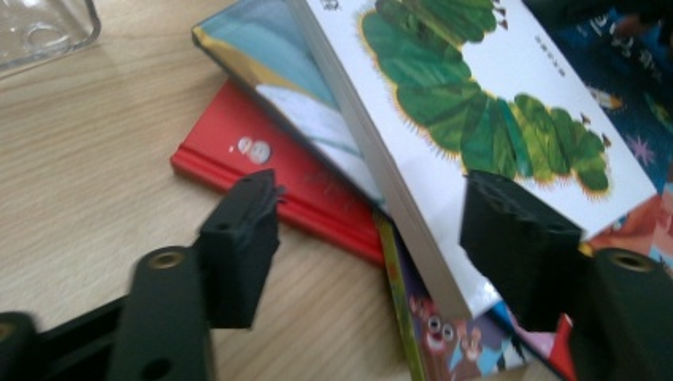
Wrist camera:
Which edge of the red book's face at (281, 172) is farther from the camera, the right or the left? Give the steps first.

Normal (right, down, forward): x=0.30, y=-0.32, z=-0.90
Result: The right edge

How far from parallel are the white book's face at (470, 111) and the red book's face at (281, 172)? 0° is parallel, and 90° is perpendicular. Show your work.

Normal (right, down, forward): x=0.29, y=-0.34, z=-0.89
Other normal: x=0.30, y=-0.32, z=-0.90
Result: 1°

